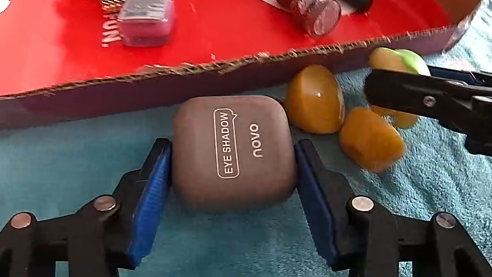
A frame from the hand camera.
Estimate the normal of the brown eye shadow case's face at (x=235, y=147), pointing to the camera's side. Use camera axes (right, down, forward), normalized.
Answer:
(0.11, -0.45, -0.89)
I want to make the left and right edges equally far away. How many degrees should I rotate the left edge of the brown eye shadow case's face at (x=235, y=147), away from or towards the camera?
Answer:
turn it away from the camera by 5°
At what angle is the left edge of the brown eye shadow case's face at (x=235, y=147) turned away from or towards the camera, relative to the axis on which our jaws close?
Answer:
towards by 3°
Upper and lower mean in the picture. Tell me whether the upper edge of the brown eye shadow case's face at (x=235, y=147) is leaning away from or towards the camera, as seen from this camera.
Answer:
away
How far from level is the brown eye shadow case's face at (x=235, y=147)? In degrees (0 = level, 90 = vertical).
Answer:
3°
